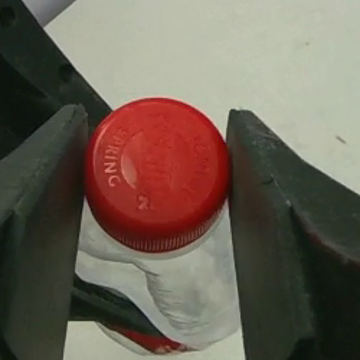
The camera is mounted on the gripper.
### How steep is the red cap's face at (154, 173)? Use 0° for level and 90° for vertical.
15°

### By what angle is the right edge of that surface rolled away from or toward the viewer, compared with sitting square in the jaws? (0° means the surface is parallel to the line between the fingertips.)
toward by 1°

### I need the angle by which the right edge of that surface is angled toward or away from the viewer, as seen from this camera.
toward by 2°

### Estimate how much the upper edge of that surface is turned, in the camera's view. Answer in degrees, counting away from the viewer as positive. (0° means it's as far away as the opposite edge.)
21

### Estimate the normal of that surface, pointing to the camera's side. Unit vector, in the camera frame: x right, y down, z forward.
(0.00, -0.34, -0.94)

